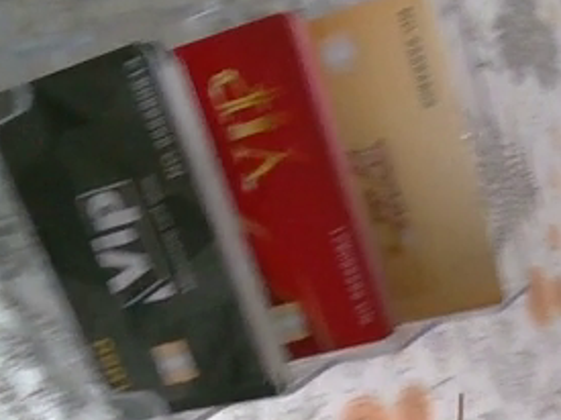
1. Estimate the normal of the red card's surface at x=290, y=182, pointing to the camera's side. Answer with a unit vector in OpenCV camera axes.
x=-0.35, y=0.20, z=-0.92
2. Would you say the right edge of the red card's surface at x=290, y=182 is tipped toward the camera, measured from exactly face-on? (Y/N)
Y
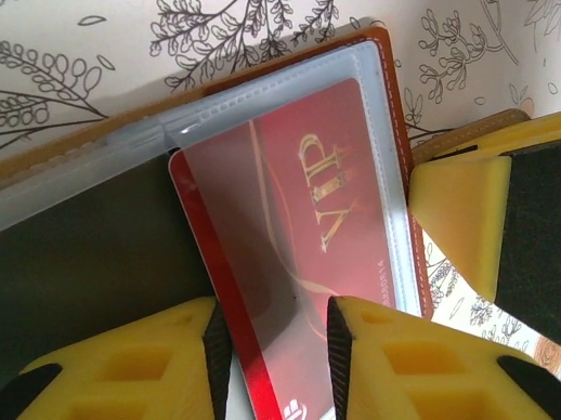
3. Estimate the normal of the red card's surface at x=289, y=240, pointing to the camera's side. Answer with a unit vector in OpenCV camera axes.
x=0.57, y=0.22, z=-0.79
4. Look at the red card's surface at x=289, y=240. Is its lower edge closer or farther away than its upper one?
Farther away.
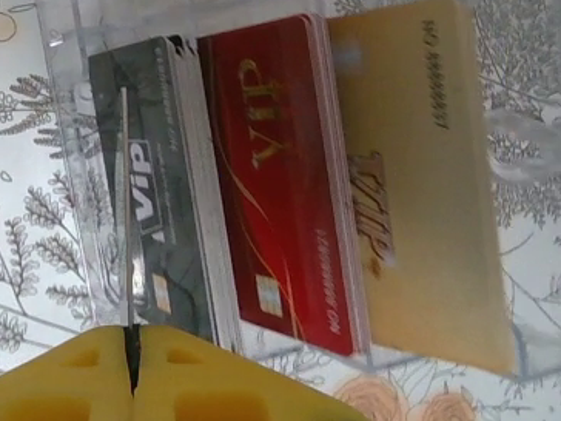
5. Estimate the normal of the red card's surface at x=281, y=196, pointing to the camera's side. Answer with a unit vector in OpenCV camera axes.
x=-0.68, y=0.27, z=-0.68
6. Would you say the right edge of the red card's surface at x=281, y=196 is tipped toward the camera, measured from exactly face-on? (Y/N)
Y
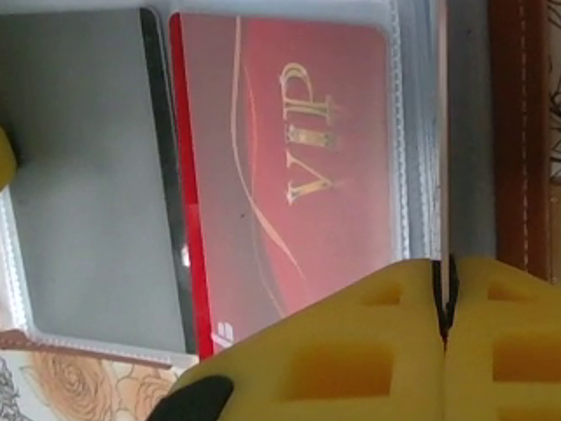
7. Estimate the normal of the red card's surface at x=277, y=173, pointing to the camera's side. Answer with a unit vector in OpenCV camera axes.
x=-0.60, y=0.37, z=-0.71
